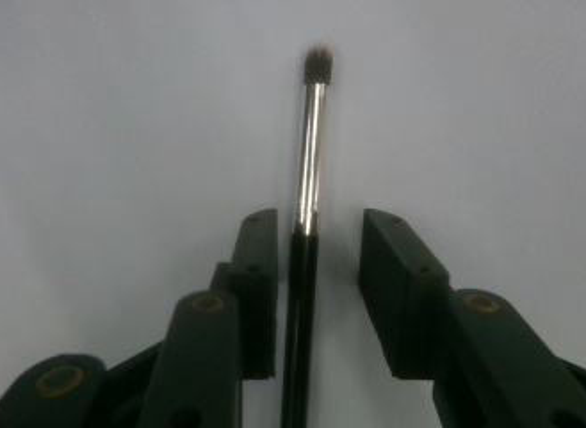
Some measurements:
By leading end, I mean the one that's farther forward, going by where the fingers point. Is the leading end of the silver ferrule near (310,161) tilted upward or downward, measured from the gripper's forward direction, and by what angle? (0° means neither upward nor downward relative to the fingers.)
Up by 72°.
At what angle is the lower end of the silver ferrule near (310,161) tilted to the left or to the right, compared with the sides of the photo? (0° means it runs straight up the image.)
Left by 5°.
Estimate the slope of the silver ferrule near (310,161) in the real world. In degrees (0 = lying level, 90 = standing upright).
2°.
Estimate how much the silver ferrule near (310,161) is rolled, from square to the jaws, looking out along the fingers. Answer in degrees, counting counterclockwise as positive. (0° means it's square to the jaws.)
-4
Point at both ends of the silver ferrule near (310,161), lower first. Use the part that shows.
(304,234) and (316,84)
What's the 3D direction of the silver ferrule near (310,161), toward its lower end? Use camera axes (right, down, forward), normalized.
[-0.08, 1.00, -0.01]
